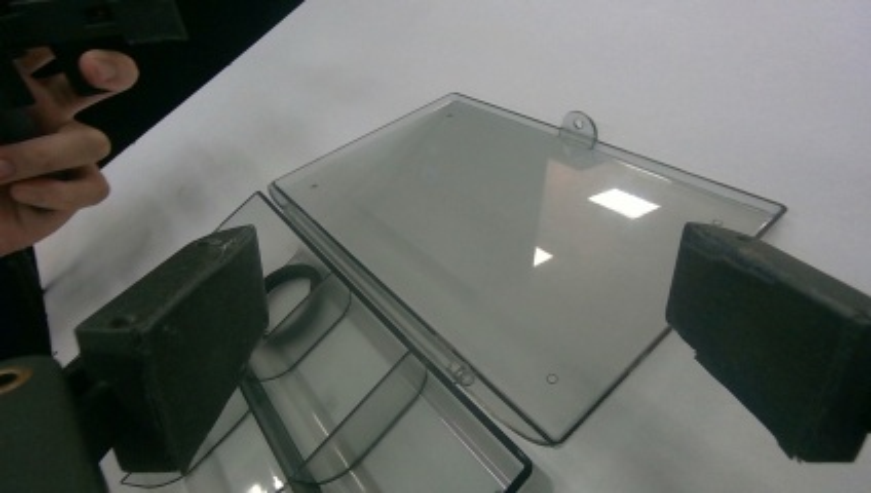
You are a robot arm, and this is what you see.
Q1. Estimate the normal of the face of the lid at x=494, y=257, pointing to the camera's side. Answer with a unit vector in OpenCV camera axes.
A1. (-0.38, -0.55, -0.74)

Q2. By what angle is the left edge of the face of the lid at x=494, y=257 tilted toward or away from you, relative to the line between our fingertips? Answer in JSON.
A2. {"direction": "away", "degrees": 23}

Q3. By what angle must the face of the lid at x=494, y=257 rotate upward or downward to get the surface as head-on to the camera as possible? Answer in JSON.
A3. {"turn": "down", "degrees": 34}

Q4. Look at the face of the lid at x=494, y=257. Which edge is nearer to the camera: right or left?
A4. the right edge

